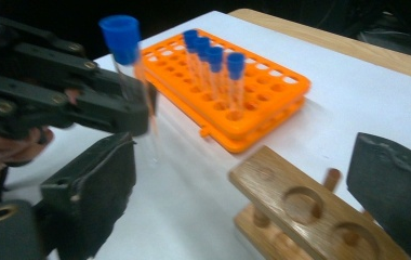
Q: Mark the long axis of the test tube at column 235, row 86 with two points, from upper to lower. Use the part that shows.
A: column 235, row 52 and column 236, row 118
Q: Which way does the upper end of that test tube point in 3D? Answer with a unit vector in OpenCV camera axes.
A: (-0.11, -0.64, -0.76)
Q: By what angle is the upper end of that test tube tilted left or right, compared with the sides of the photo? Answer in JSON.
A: {"direction": "left", "degrees": 1}
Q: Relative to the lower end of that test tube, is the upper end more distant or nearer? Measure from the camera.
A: nearer
